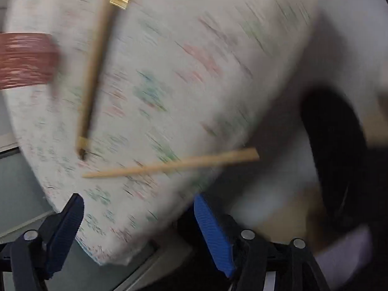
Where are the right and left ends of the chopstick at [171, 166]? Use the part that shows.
[258, 153] and [82, 176]
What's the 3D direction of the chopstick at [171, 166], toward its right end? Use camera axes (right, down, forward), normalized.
[0.89, -0.17, -0.42]
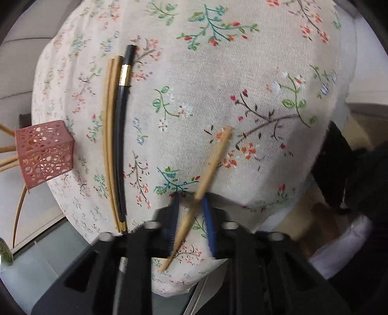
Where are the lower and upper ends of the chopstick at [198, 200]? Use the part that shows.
[163, 272] and [228, 125]
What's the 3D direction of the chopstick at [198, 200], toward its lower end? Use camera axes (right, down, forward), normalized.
[-0.30, 0.87, 0.40]
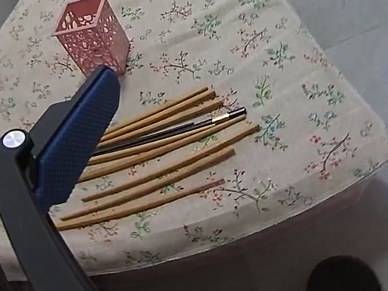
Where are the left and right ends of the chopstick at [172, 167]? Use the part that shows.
[82, 201] and [259, 126]
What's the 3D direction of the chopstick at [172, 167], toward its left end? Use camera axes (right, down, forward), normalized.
[-0.89, 0.44, 0.11]
